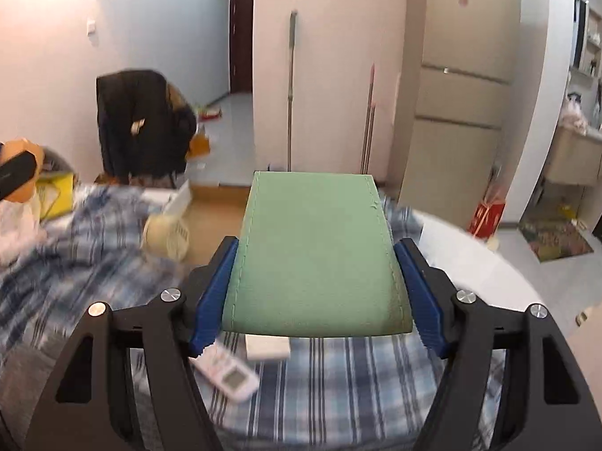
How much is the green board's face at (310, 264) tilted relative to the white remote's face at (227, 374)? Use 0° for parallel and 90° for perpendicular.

8°

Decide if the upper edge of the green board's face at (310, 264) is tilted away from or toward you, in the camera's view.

Away

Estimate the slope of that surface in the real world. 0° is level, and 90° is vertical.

10°

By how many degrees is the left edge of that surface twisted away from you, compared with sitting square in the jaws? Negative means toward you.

-1

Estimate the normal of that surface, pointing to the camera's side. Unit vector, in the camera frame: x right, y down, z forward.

(-0.01, -0.65, -0.76)

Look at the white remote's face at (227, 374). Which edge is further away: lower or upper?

Upper

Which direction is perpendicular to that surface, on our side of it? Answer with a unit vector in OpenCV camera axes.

(0.02, -0.75, -0.66)

